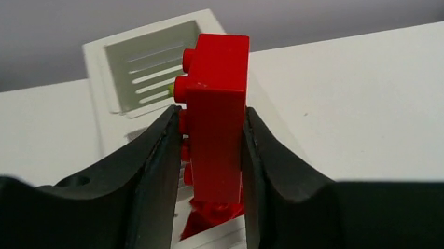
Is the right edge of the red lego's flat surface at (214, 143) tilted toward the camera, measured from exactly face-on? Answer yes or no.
Yes
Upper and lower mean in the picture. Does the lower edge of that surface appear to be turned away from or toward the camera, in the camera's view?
Away
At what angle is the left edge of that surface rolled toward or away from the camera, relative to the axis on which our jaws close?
Away by 5°
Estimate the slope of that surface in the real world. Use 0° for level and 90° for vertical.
84°
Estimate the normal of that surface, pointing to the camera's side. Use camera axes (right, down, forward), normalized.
(-0.11, 0.72, -0.68)
